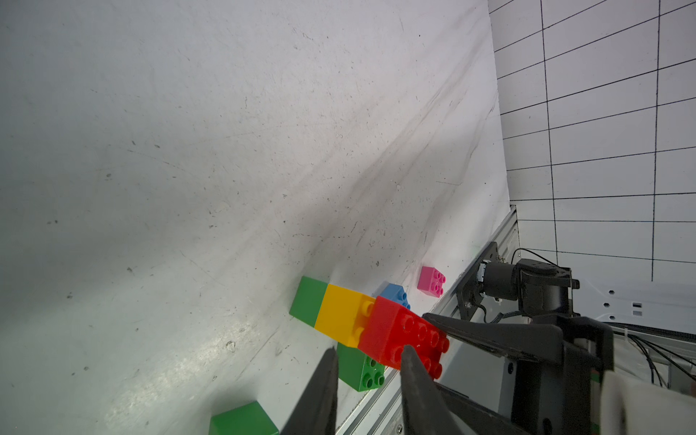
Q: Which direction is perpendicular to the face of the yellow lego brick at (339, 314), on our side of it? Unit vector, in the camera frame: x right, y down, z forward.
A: [-0.68, -0.40, -0.61]
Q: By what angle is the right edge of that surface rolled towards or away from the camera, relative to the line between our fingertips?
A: Towards by 41°.
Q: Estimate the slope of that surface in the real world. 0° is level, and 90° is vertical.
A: 90°.
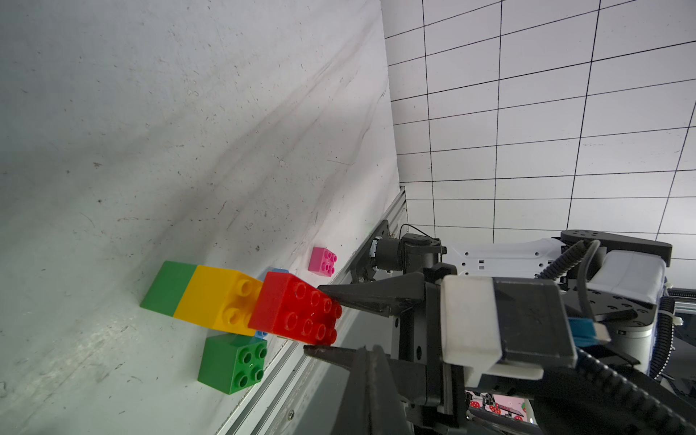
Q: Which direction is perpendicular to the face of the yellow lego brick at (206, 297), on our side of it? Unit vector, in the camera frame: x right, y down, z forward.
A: [-0.40, -0.51, -0.76]
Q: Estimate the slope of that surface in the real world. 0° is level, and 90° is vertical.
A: 90°.
